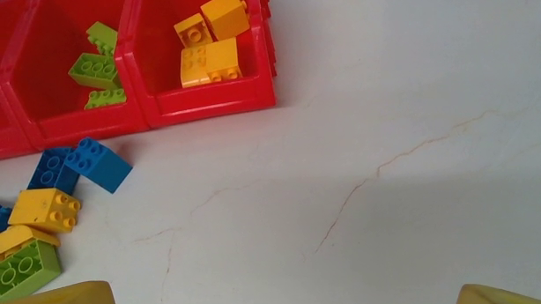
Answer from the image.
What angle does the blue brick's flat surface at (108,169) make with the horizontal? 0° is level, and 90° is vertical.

87°

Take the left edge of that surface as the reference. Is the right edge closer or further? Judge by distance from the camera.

further

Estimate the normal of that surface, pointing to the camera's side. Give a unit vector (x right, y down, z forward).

[0.82, 0.33, -0.46]

